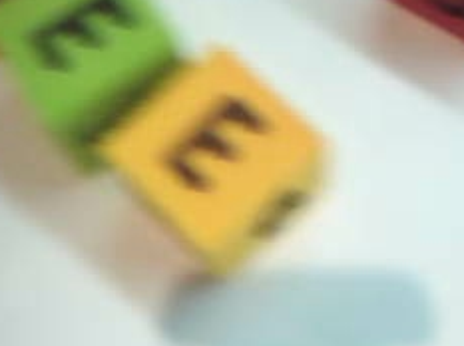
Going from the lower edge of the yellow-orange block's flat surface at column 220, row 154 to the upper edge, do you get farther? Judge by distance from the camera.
Yes.
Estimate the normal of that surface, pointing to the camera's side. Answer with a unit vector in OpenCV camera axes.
[-0.10, -0.34, -0.93]
